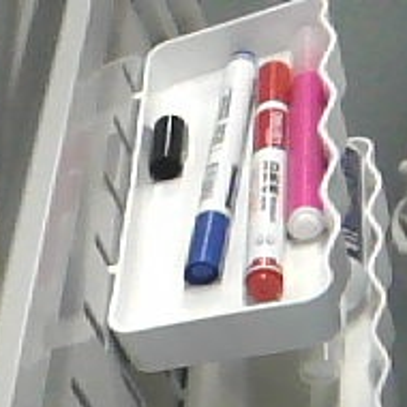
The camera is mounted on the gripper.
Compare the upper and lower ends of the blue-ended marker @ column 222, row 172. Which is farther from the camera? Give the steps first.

Ends: lower column 201, row 285; upper column 244, row 52
Axis, upper to lower (right, down, forward): [-0.10, 0.68, -0.73]
Result: Upper

